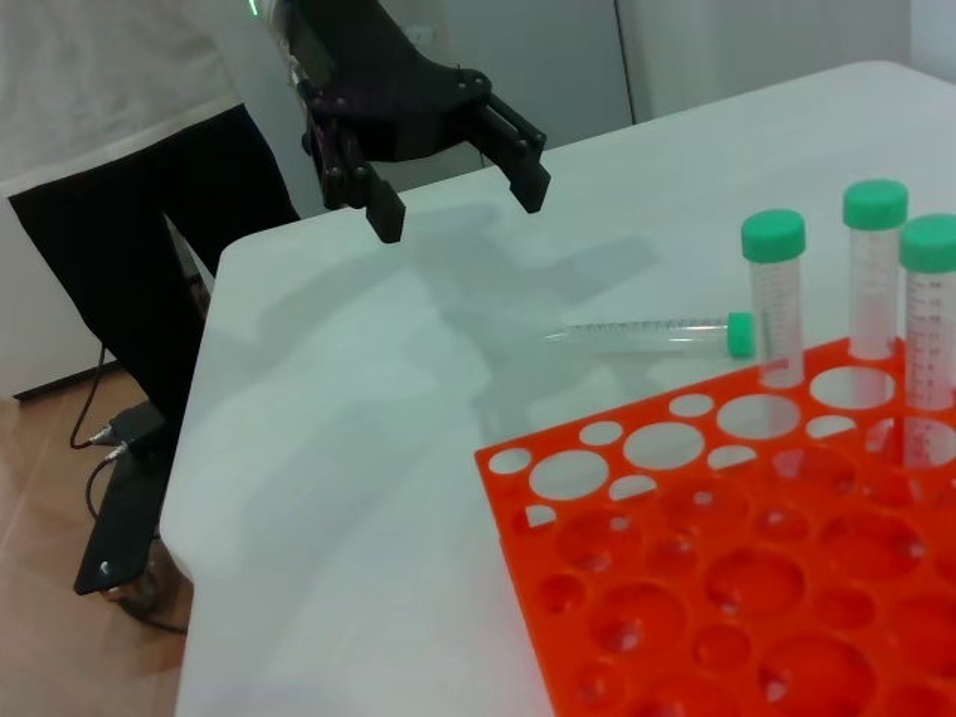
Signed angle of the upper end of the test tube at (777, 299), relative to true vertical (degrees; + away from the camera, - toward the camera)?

-8

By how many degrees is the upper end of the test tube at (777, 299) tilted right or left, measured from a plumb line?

1 degree left

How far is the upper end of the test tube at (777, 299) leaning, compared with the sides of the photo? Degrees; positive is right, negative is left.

-3

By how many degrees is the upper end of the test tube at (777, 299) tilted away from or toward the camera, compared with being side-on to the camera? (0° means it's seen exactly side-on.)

39 degrees toward the camera

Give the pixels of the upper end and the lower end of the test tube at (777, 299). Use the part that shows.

(772, 210) and (782, 387)

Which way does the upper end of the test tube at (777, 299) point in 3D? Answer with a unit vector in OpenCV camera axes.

x=-0.25, y=-0.75, z=-0.62

